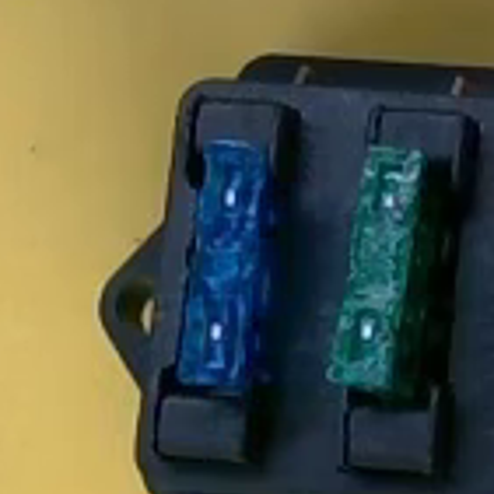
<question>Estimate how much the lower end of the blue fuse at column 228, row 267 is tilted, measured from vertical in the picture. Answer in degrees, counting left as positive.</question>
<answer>5</answer>
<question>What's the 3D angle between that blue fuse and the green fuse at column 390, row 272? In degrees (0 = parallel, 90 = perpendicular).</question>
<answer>3°</answer>
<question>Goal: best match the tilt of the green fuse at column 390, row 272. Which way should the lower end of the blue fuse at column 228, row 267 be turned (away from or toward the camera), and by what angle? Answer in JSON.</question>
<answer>{"turn": "away", "degrees": 2}</answer>
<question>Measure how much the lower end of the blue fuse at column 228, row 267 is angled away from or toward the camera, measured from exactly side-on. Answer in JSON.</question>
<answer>{"direction": "toward", "degrees": 11}</answer>
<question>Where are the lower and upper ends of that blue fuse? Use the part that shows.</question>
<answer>column 217, row 391 and column 238, row 143</answer>
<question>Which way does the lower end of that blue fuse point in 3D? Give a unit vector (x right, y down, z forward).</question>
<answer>(-0.08, 0.97, -0.21)</answer>
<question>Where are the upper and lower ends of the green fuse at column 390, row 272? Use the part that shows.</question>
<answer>column 404, row 148 and column 375, row 396</answer>
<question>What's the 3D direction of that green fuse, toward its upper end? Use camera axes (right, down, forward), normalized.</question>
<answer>(0.13, -0.97, 0.18)</answer>
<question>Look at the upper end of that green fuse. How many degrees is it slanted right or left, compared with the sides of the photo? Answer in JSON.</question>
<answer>{"direction": "right", "degrees": 7}</answer>
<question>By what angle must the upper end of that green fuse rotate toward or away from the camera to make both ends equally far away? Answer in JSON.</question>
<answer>{"turn": "toward", "degrees": 10}</answer>
